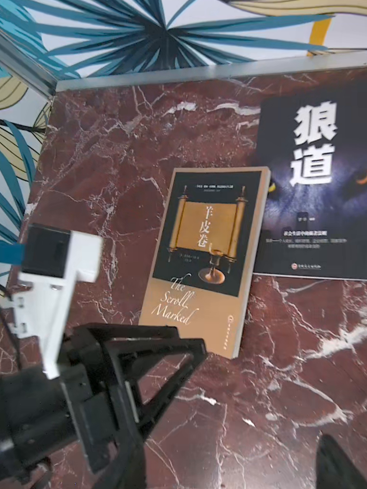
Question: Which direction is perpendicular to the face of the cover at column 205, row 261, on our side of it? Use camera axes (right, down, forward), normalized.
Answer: (-0.61, -0.22, -0.76)

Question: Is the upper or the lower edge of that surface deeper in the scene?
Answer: Upper.

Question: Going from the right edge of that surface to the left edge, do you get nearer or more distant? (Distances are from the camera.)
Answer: More distant.

